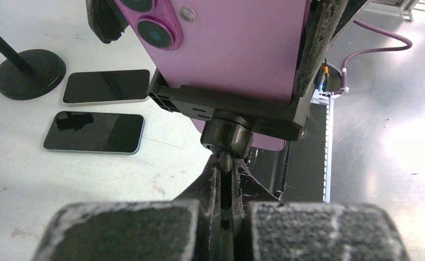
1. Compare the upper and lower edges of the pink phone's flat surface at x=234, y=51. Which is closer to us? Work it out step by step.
Normal (right, down, forward): x=-0.30, y=0.84, z=-0.45
Result: the upper edge
